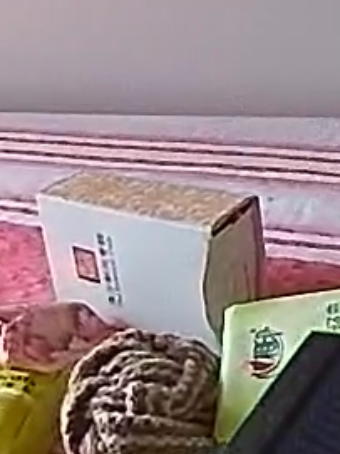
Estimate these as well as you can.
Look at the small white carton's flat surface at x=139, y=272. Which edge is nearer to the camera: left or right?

The right edge.

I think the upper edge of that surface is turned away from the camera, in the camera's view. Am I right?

No.

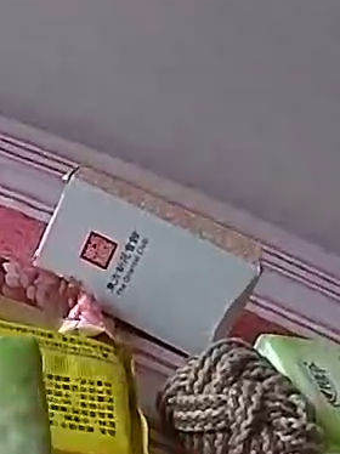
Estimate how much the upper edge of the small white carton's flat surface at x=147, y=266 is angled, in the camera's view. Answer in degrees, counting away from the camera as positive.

-12

